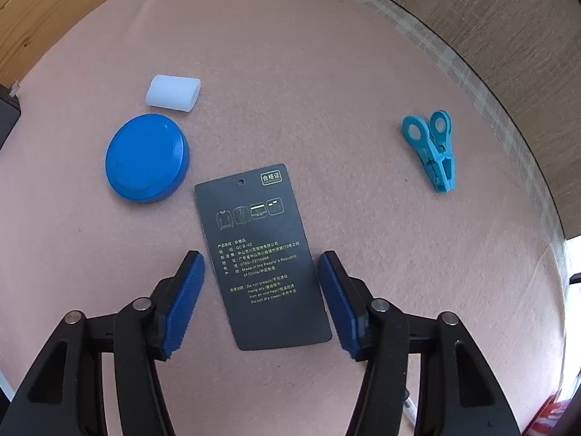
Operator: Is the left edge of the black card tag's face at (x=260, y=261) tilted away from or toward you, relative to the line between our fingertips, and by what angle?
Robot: 1 deg away from me.
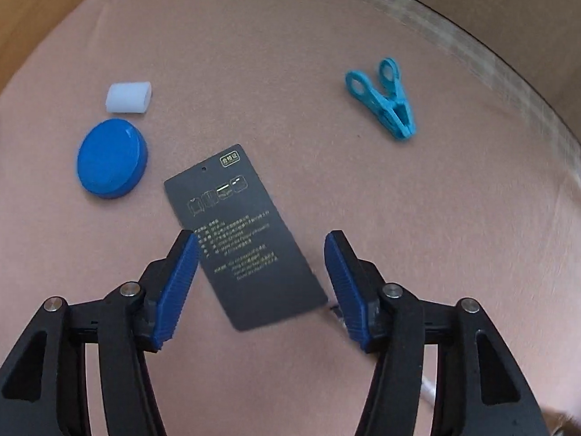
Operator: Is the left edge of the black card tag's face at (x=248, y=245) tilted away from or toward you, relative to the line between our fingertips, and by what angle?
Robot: 5 deg away from me.
